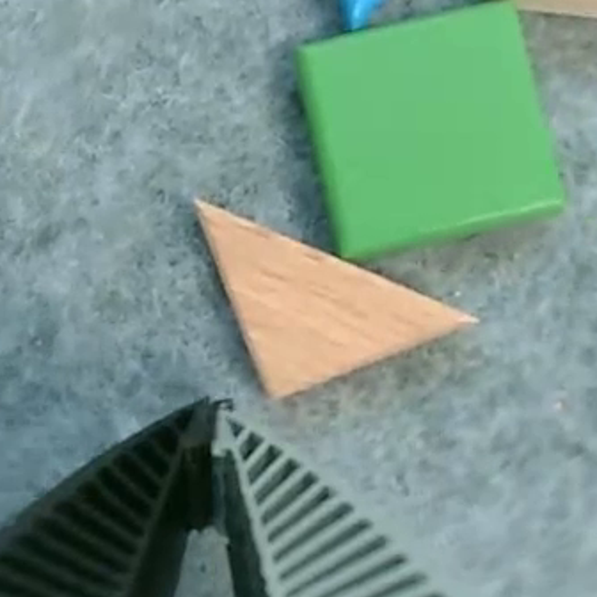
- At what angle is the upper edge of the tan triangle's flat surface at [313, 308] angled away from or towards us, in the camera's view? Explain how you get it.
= Normal (right, down, forward): [-0.02, -0.07, -1.00]
Result: 3 degrees away from us.
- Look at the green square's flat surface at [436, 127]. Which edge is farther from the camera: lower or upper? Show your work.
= Normal (right, down, forward): [0.03, -0.09, -1.00]
Result: The upper edge.
